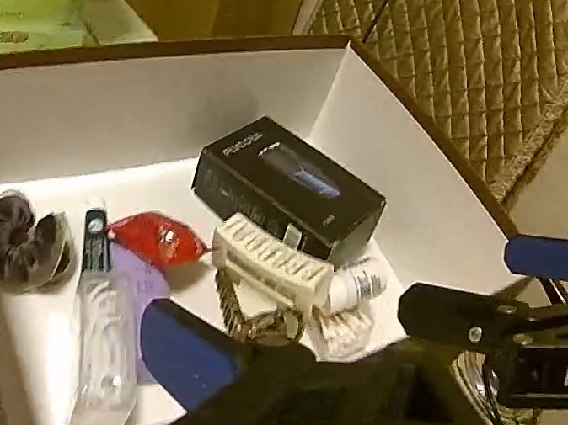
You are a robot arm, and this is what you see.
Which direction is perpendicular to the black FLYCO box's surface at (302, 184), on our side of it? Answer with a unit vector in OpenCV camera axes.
(0.24, -0.74, -0.63)

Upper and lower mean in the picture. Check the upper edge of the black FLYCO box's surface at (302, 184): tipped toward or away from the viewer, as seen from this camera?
away

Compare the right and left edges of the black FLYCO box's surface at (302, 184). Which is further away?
the right edge

